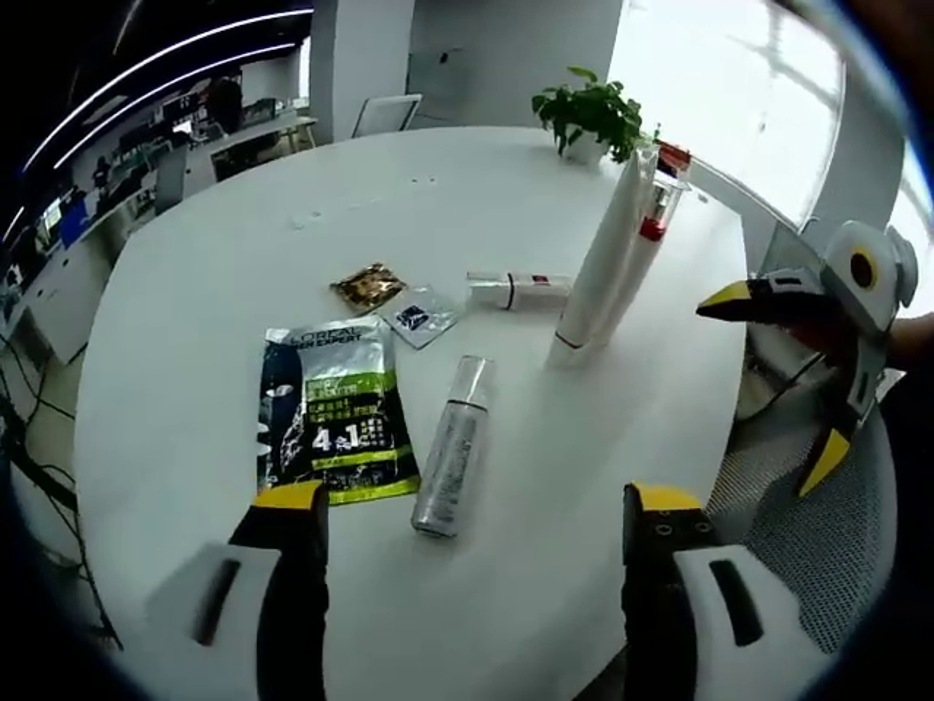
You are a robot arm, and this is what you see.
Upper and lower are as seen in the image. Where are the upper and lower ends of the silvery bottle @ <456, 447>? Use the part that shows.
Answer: <481, 357> and <431, 535>
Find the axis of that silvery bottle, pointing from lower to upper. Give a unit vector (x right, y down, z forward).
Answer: [0.23, -0.73, 0.65]
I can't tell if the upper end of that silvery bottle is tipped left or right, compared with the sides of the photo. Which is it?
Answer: right
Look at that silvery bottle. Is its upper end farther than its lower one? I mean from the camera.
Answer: yes
